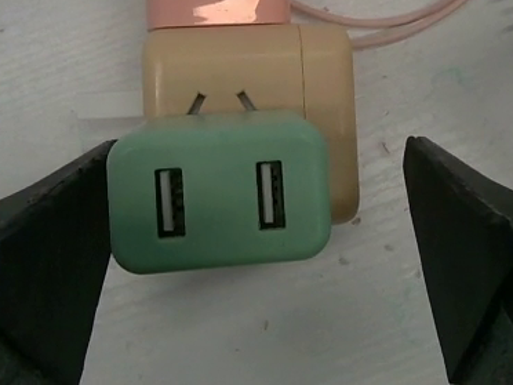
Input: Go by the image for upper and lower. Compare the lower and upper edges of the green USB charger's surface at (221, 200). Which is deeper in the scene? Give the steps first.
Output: Normal (right, down, forward): x=0.04, y=0.16, z=-0.99
Result: The lower edge
